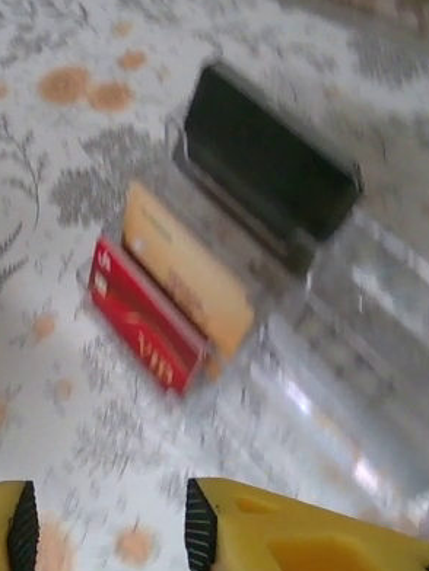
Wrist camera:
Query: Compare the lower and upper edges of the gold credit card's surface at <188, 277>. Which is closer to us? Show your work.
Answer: Normal (right, down, forward): [-0.69, 0.30, -0.66]
Result: Upper.
